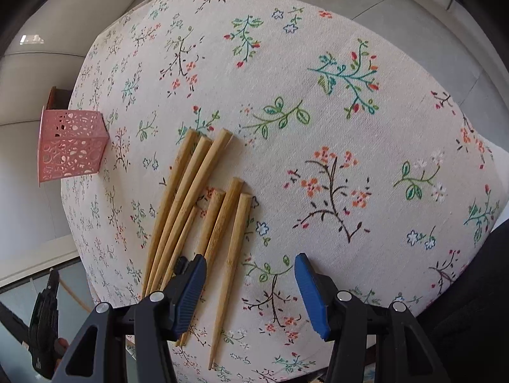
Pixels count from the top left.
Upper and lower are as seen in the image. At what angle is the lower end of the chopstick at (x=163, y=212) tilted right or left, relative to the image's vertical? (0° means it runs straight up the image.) left by 17°
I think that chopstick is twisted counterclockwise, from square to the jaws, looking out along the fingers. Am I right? nope
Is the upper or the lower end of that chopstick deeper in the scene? the lower end
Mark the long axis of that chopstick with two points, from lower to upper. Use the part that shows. (x=142, y=296) and (x=194, y=130)
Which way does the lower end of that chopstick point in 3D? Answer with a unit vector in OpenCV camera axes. [-0.48, 0.82, 0.31]
